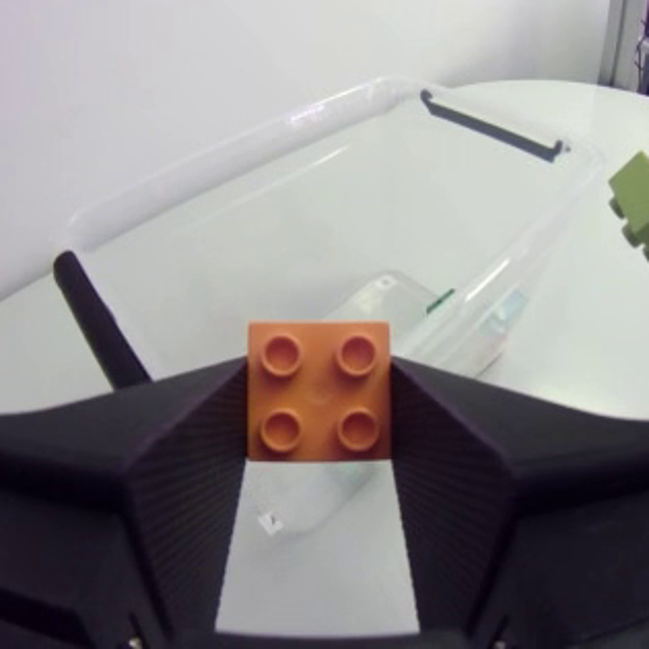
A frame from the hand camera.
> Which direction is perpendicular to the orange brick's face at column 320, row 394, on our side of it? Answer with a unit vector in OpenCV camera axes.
[0.02, -0.11, -0.99]
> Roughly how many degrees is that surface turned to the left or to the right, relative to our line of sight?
1 deg to the right
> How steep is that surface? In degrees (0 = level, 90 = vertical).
35 deg
